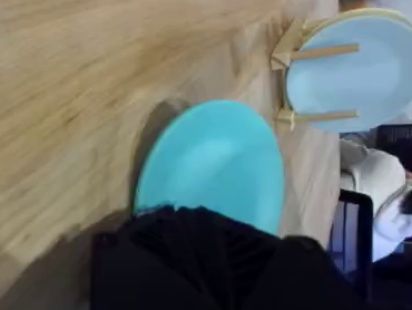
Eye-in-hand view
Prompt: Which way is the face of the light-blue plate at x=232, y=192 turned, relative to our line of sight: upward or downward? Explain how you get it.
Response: Normal (right, down, forward): [0.66, 0.11, -0.74]
Result: Down.

